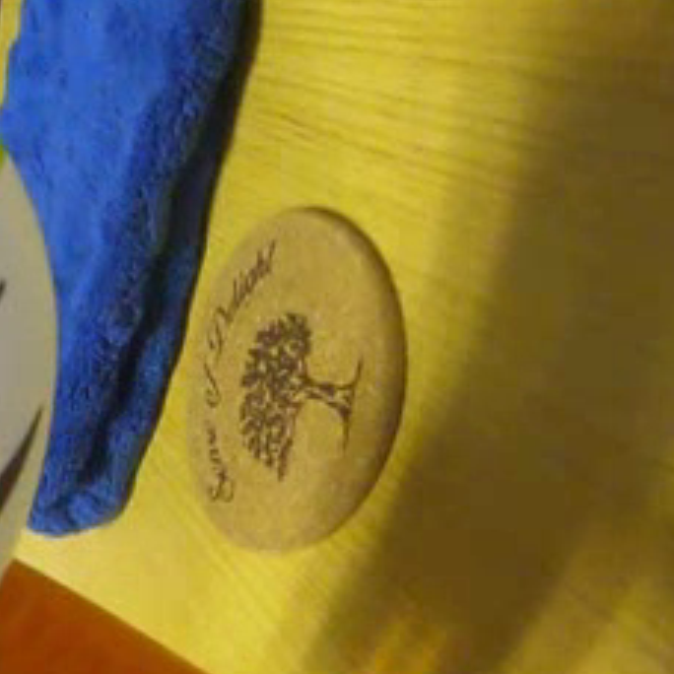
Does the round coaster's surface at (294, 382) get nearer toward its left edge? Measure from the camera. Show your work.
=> Normal (right, down, forward): [-0.81, 0.02, -0.59]
Result: No.
